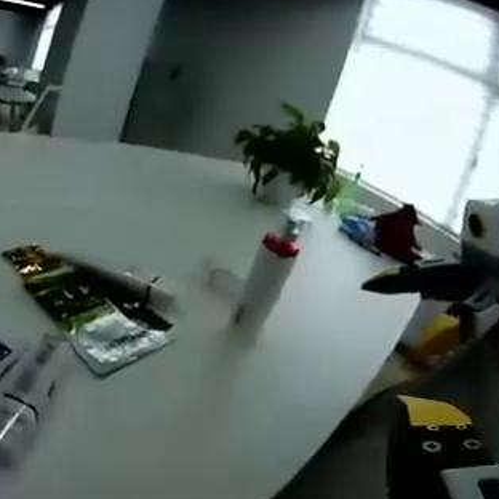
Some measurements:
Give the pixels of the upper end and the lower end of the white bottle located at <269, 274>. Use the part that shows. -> <292, 219> and <244, 327>
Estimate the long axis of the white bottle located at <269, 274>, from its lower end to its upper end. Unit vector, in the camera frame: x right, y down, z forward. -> (0.37, -0.89, -0.27)
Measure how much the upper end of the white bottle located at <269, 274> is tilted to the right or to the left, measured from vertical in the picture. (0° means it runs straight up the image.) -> Right by 24 deg.
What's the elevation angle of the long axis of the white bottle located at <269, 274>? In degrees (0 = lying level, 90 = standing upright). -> 86 deg.
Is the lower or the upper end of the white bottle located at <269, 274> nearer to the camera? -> Upper.
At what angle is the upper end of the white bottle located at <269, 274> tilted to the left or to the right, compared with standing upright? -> Left by 1 deg.
